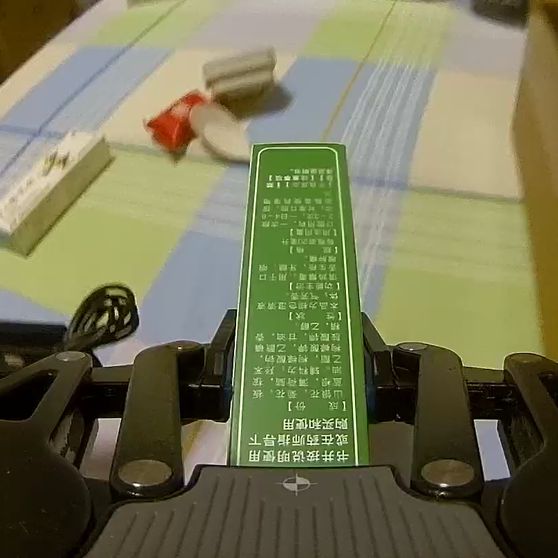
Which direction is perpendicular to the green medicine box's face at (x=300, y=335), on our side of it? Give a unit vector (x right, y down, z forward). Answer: [-0.04, -0.58, -0.81]
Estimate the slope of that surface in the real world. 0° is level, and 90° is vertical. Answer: 4°.
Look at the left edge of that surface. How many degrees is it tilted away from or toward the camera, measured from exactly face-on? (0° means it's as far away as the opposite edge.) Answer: 0°.
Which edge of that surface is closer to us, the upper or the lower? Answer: The lower edge.
